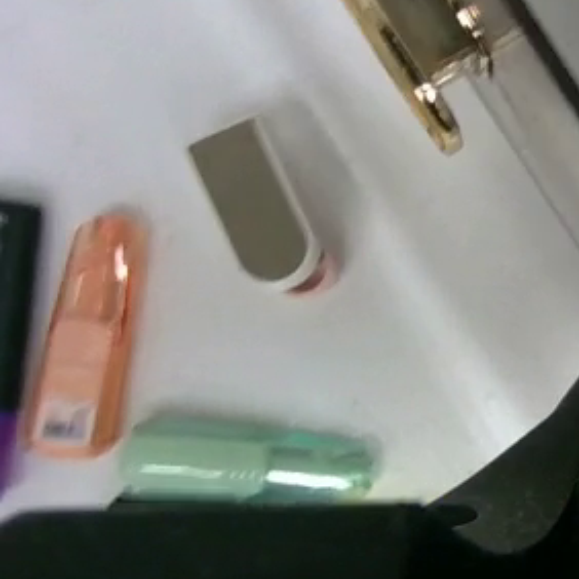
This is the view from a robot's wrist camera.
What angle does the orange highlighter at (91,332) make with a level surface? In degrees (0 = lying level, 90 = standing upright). 3°.
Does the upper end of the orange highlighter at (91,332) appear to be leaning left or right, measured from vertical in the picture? Right.
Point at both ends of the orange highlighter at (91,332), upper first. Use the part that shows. (113,213) and (68,456)
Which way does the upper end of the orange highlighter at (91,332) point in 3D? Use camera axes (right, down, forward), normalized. [0.13, -0.99, 0.04]
